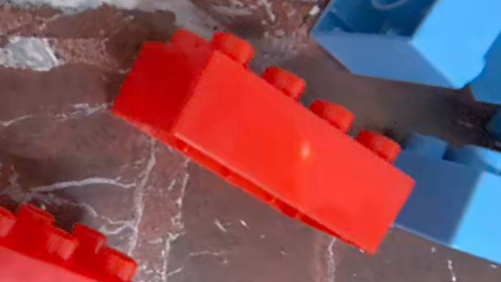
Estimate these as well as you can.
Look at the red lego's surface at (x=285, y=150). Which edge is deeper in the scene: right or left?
right

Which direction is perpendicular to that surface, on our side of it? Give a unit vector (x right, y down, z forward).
[0.55, 0.24, -0.80]

